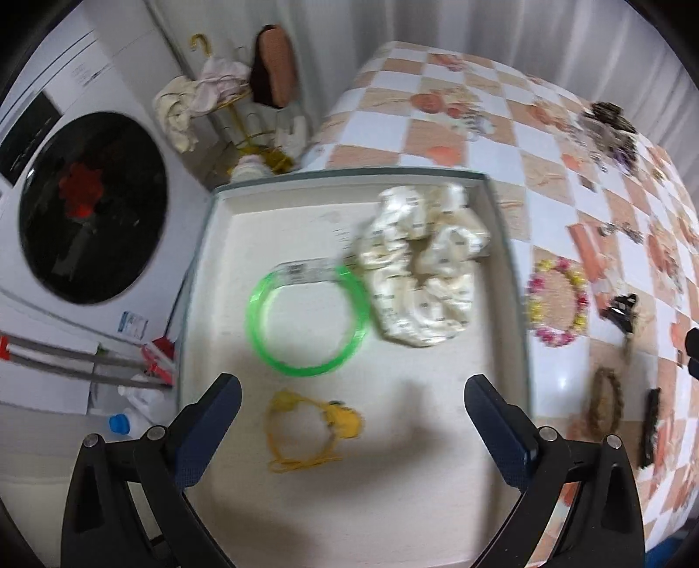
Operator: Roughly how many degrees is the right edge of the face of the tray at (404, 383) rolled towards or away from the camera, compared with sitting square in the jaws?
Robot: 6° towards
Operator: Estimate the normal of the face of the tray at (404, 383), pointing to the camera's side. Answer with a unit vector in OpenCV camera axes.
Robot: (-0.09, -0.36, -0.93)
